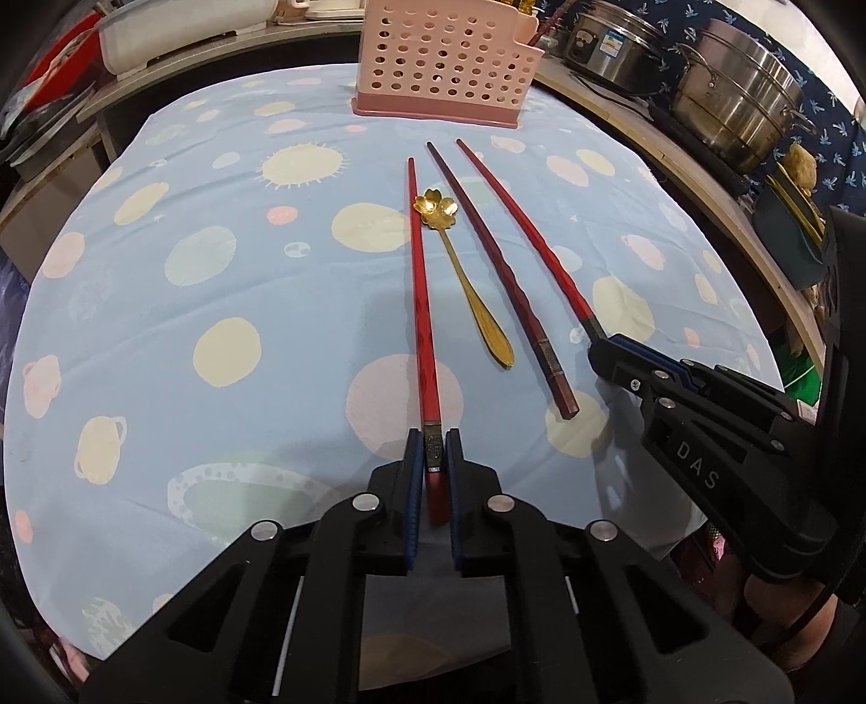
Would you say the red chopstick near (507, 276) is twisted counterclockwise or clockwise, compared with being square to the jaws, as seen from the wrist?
CCW
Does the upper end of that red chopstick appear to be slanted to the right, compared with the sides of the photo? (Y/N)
N
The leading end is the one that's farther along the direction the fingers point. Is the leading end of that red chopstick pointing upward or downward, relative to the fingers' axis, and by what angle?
up by 48°
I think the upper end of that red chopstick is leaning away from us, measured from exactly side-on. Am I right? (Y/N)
Y
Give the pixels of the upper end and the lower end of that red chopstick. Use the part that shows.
(428, 142) and (572, 417)
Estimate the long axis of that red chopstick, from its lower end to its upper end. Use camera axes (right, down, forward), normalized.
(-0.28, -0.86, 0.43)
